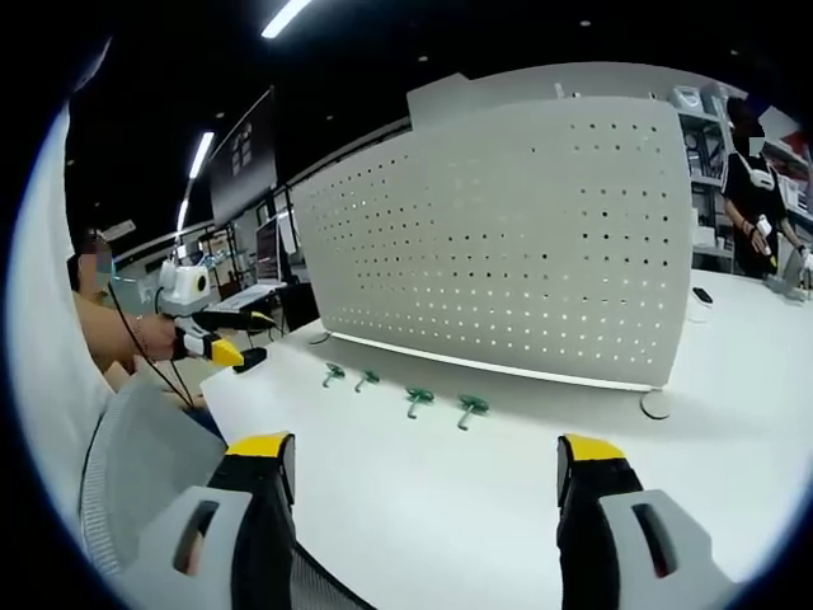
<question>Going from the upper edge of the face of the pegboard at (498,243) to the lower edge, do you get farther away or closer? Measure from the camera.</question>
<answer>Farther away.</answer>
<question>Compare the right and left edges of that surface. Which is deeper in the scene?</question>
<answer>Left.</answer>
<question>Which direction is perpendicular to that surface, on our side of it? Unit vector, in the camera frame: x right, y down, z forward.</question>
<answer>x=-0.60, y=0.36, z=-0.71</answer>
